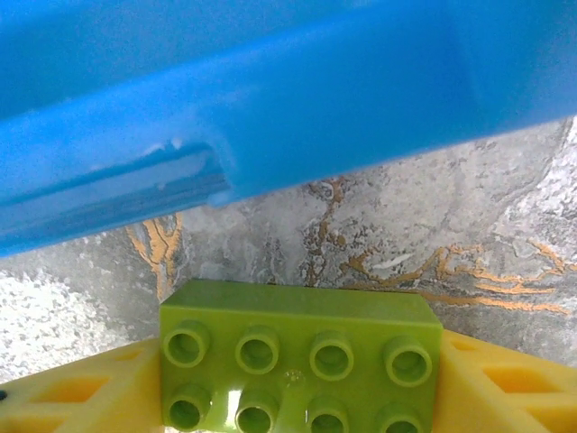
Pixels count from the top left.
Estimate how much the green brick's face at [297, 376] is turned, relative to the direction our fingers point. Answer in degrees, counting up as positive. 21
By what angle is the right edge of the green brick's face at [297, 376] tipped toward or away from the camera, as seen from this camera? 4 degrees toward the camera
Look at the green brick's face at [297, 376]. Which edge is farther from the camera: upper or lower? the lower edge
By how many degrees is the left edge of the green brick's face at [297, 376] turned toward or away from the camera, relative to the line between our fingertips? 4 degrees away from the camera
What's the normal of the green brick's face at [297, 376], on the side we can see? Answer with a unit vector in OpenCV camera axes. x=-0.08, y=0.08, z=-0.99
